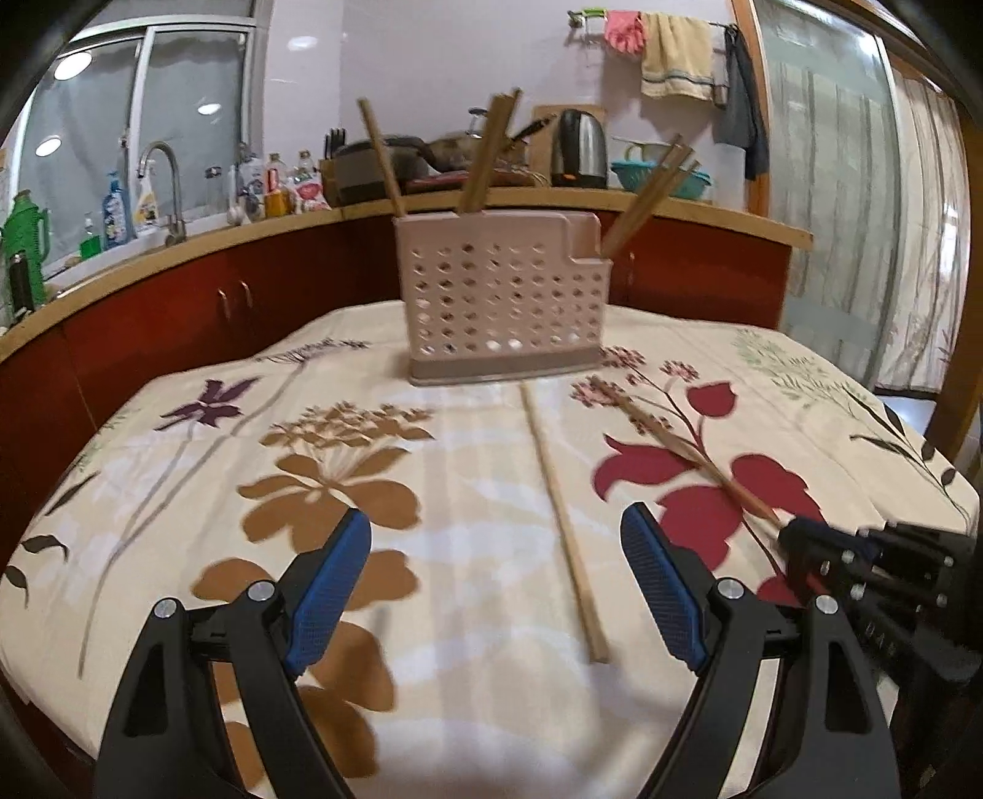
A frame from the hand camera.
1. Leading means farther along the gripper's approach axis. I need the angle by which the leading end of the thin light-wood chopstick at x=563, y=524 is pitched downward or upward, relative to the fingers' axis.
Up by 16°
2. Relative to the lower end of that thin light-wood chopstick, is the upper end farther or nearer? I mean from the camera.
Farther
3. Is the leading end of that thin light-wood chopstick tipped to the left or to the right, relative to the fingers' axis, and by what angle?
Left by 4°
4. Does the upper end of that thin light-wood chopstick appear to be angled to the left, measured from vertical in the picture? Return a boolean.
True
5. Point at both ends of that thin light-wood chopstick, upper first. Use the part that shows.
x=521, y=383 and x=602, y=664
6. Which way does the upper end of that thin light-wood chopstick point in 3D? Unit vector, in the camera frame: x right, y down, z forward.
[-0.08, -0.49, 0.87]
